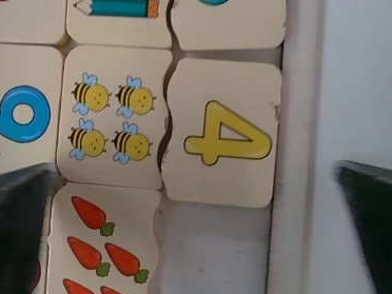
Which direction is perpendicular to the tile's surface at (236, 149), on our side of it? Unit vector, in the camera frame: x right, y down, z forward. [-0.02, 0.06, -1.00]
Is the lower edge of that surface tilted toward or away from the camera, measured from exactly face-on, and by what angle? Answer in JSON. {"direction": "away", "degrees": 4}
